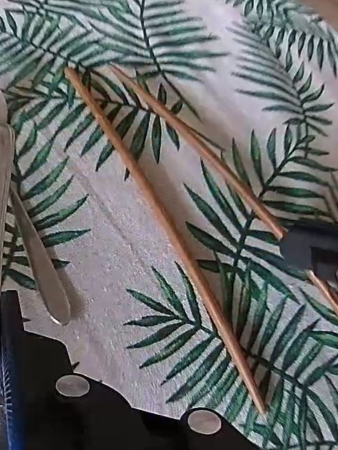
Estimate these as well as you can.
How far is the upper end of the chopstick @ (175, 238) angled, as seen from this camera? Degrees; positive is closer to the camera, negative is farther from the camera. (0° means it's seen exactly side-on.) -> -19
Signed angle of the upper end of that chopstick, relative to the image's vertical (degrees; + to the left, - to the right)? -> 30
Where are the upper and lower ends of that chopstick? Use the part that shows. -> (66, 68) and (263, 416)
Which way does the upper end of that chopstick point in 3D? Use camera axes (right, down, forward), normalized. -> (-0.50, -0.82, 0.30)
